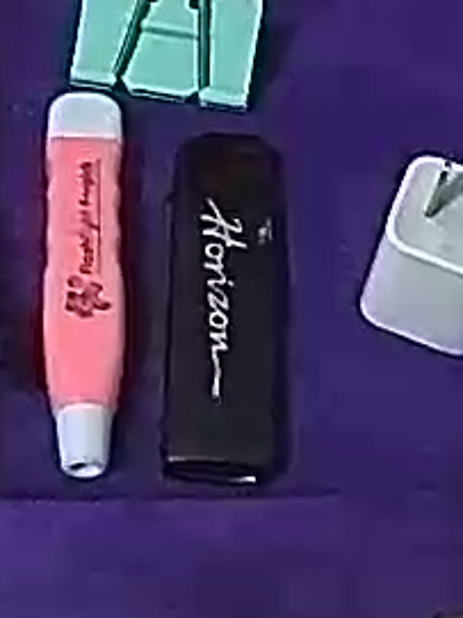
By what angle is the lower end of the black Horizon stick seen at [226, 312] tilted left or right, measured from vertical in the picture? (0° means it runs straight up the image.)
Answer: 1° left
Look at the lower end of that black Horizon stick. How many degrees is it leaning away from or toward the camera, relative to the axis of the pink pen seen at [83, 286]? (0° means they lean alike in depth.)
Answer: 1° toward the camera
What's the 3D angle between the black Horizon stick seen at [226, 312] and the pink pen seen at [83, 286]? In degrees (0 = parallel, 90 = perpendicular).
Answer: 4°
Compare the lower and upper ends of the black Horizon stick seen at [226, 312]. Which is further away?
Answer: the upper end
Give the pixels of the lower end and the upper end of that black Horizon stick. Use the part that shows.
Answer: [222, 488] and [230, 135]
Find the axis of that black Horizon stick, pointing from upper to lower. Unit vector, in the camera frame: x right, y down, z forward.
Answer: [-0.02, 0.85, -0.53]
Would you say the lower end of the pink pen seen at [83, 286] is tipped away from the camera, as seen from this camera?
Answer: no
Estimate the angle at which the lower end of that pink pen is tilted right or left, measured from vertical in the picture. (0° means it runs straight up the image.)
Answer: 0°
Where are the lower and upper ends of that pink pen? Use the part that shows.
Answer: [83, 480] and [85, 92]
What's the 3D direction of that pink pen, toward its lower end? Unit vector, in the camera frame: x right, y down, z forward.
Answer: [0.05, 0.86, -0.51]
